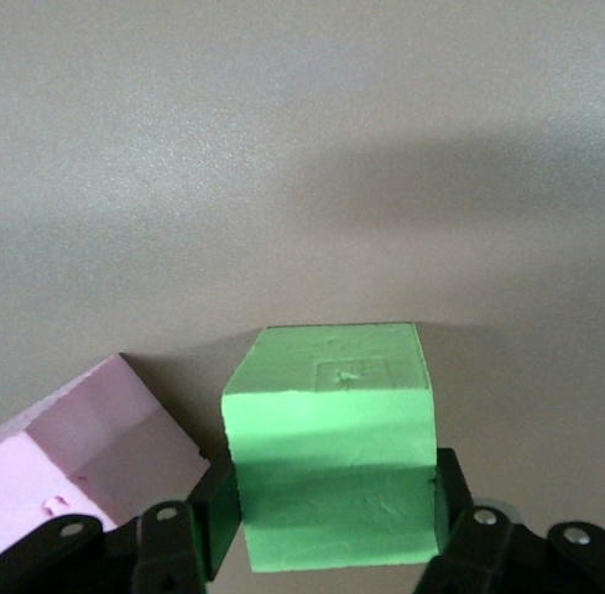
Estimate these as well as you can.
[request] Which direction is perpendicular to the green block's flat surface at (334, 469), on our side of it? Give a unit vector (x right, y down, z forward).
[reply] [-0.12, 0.22, -0.97]
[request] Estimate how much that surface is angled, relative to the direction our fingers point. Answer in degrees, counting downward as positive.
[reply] 8
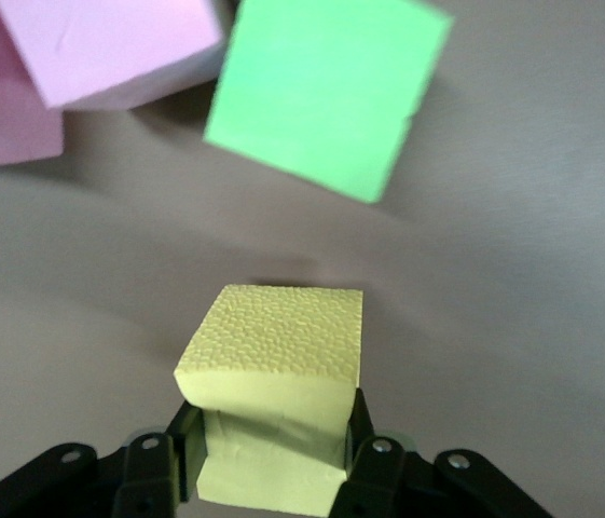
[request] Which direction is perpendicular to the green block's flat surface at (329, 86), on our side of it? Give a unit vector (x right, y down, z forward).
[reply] [-0.04, 0.31, -0.95]
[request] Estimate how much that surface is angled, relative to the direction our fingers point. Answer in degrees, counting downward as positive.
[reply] 14
